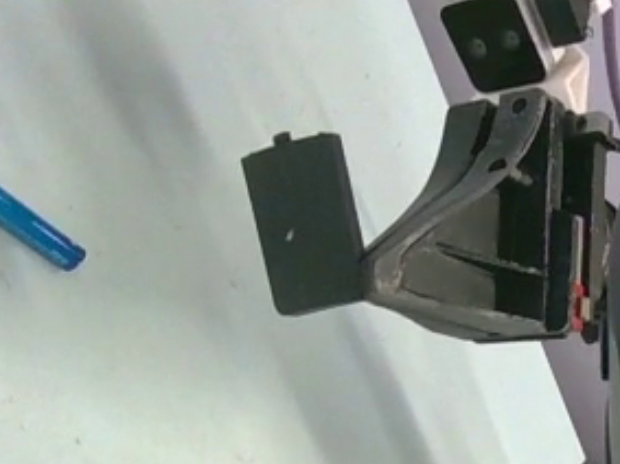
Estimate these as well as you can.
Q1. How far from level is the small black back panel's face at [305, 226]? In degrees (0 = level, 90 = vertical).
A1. 89 degrees

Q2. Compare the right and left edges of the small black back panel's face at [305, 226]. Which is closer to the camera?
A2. right

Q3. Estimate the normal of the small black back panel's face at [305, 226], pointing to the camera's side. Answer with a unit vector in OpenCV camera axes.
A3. [-0.51, 0.01, -0.86]

